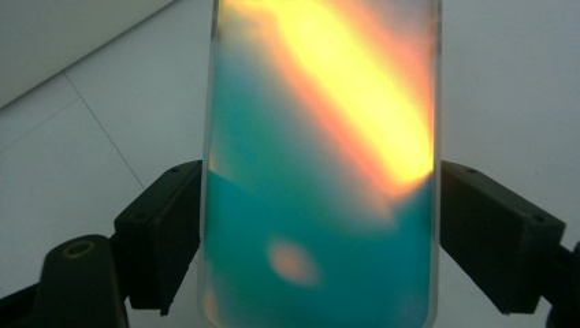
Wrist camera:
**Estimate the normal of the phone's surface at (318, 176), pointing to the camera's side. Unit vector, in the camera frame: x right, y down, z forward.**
(-0.01, -0.07, -1.00)

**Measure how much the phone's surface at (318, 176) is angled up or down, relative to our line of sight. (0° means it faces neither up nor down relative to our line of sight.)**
1° up

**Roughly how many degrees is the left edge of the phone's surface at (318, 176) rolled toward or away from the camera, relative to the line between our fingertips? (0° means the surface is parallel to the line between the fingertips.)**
1° away from the camera

